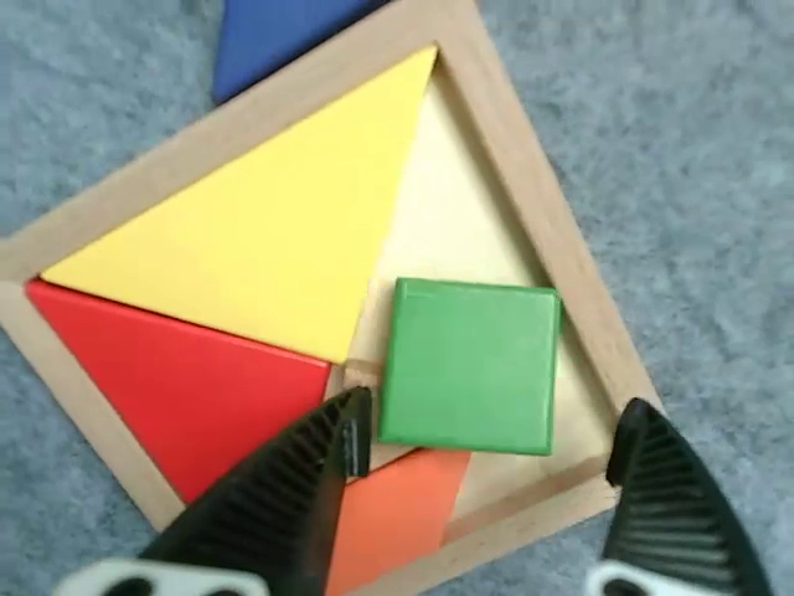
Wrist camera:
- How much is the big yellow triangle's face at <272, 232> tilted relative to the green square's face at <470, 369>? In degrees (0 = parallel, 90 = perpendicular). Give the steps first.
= Normal (right, down, forward): [-0.03, 0.16, -0.99]
Other normal: [-0.06, 0.03, -1.00]
Result: 7 degrees
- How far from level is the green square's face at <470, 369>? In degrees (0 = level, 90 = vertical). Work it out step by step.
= Normal (right, down, forward): [-0.06, 0.03, -1.00]
Up: [-0.04, 0.24, -0.97]
Result: 12 degrees
